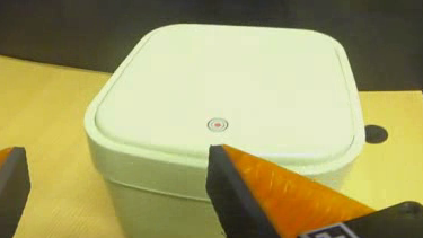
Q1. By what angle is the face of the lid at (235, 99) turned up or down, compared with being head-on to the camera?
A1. Up by 50 degrees.

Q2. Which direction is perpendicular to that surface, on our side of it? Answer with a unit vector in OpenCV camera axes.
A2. x=0.00, y=-0.73, z=-0.69

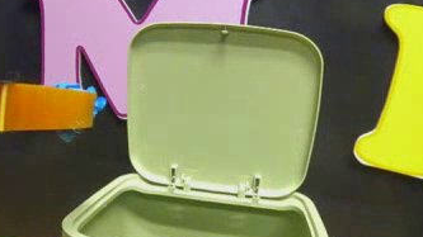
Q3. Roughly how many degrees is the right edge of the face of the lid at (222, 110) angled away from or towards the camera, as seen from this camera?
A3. Towards the camera by 6 degrees.

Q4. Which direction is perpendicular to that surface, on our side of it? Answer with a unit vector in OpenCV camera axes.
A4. x=-0.13, y=0.15, z=-0.98

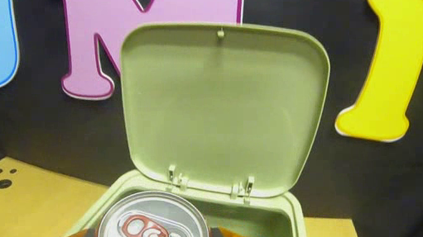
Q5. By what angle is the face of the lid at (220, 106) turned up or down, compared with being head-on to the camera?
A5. Down by 21 degrees.

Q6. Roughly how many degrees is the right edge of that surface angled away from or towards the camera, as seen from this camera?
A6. Towards the camera by 9 degrees.

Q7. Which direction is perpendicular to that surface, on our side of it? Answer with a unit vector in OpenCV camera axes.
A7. x=-0.17, y=0.40, z=-0.90

